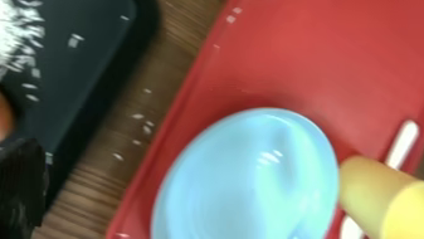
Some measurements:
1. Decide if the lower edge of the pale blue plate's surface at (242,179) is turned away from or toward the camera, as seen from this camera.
away
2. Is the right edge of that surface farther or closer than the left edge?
farther
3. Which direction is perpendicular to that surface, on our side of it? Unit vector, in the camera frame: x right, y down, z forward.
[0.35, 0.36, -0.87]
